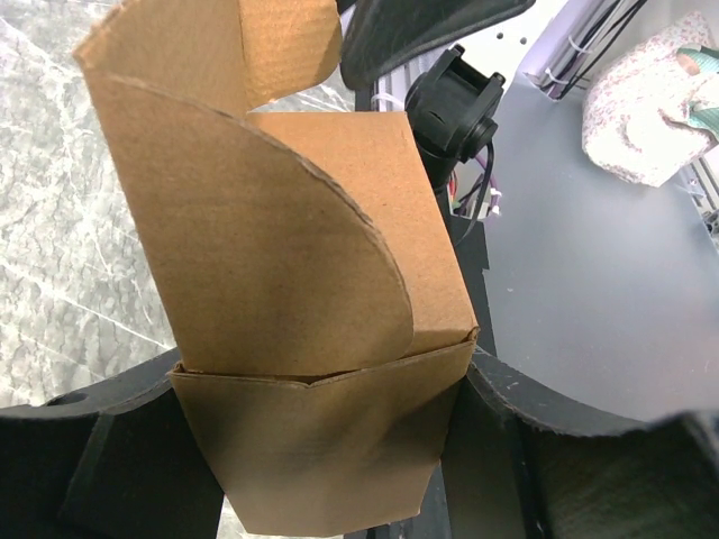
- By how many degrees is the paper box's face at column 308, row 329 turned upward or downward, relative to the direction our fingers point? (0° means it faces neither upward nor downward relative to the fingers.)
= up by 10°
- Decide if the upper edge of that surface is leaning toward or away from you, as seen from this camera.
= toward
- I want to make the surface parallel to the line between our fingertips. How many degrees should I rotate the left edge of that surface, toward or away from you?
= turn it away from me by 7°
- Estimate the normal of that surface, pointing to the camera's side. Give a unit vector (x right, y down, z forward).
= x=0.11, y=0.64, z=-0.76
